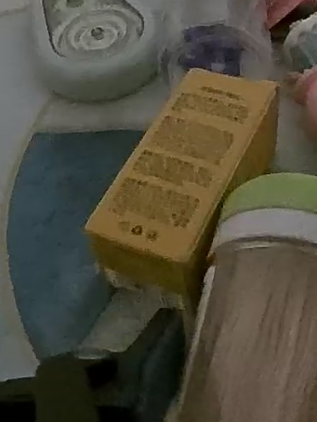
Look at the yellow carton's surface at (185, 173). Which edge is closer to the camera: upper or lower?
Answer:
lower
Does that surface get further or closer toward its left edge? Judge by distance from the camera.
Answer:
further
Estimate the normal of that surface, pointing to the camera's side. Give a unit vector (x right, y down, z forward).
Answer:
[-0.15, -0.57, -0.81]
